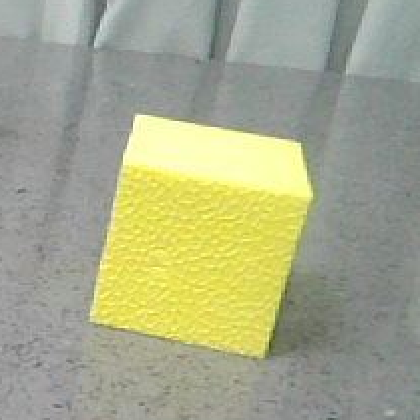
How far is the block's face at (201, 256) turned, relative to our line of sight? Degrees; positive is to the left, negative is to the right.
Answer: 2
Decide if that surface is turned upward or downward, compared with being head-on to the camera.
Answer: down
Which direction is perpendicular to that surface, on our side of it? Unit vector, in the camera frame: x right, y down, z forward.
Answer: x=-0.03, y=0.34, z=-0.94
